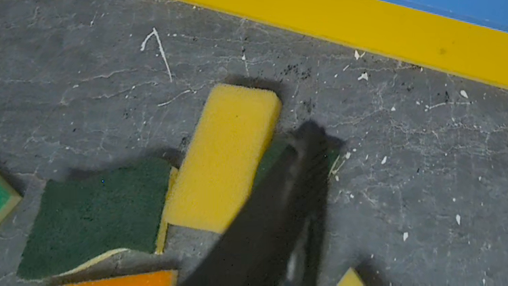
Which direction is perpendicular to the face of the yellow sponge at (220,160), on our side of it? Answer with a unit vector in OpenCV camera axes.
[-0.28, -0.23, -0.93]
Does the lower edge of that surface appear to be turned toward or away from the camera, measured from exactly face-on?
Toward.
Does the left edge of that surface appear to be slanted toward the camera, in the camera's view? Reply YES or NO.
NO
